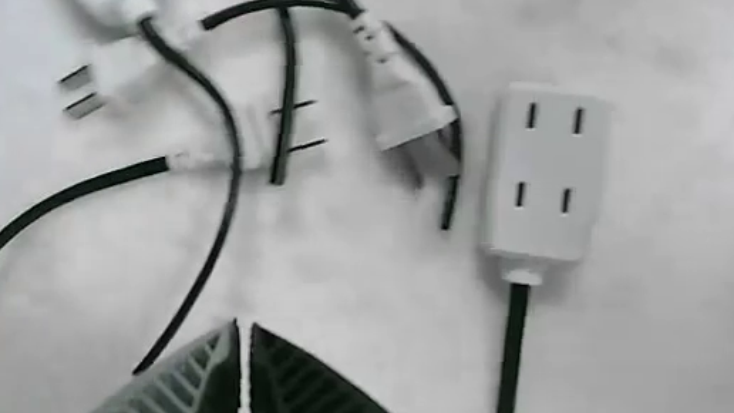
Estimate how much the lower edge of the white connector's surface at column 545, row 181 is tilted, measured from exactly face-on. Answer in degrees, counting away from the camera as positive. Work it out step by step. Normal (right, down, forward): [0.00, 0.12, -0.99]
Result: 5
